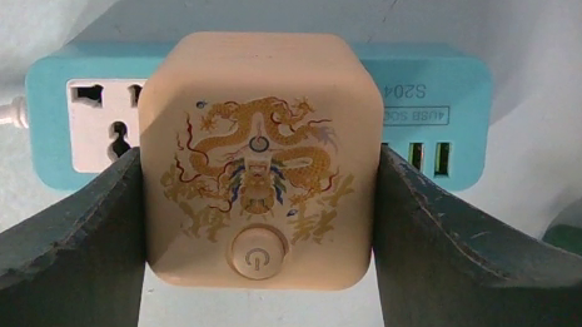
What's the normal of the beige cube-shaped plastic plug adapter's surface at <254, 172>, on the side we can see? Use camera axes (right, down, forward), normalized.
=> x=0.06, y=0.36, z=-0.93
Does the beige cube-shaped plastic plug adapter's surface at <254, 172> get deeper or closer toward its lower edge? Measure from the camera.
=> deeper
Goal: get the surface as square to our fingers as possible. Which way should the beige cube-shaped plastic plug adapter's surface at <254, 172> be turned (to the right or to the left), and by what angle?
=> turn it 1° to the left
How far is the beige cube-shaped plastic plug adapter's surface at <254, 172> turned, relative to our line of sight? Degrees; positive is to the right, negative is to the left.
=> 0
